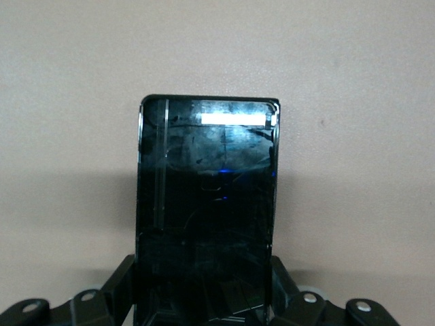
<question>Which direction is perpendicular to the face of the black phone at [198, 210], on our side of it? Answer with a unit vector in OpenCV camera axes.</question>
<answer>[-0.04, 0.02, -1.00]</answer>
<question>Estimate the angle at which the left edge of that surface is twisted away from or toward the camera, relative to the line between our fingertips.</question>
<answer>Away by 2 degrees.</answer>
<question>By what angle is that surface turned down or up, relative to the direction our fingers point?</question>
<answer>Up by 3 degrees.</answer>
